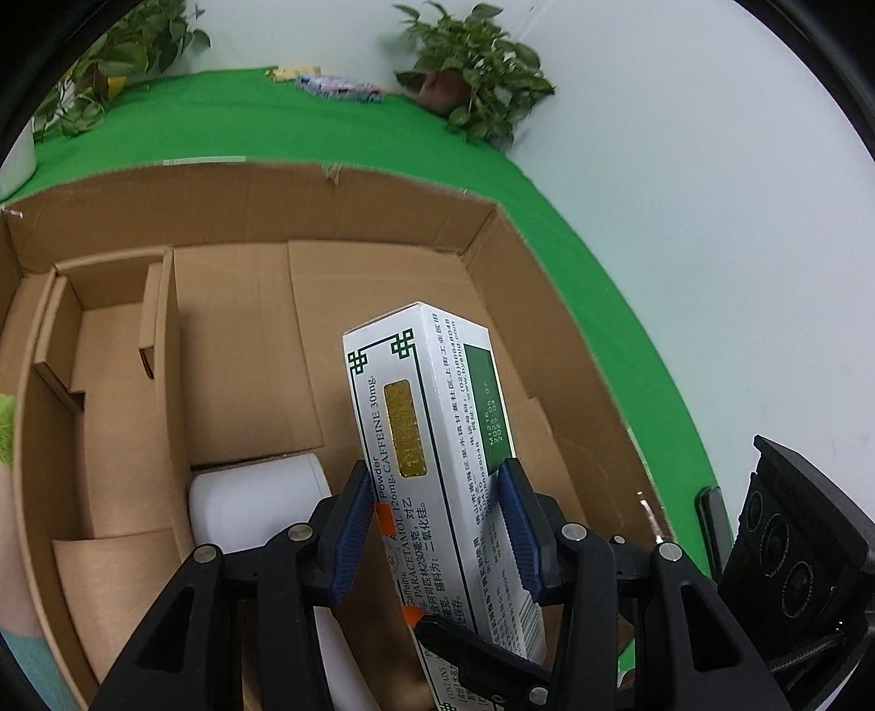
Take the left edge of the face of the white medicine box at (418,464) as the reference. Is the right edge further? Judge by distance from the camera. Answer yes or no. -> no
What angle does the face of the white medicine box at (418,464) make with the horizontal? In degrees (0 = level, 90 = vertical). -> 59°
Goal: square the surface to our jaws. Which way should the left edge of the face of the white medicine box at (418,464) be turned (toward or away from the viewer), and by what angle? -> turn it toward the viewer by 26°
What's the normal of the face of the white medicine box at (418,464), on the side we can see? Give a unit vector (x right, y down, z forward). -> (-0.42, -0.12, -0.90)
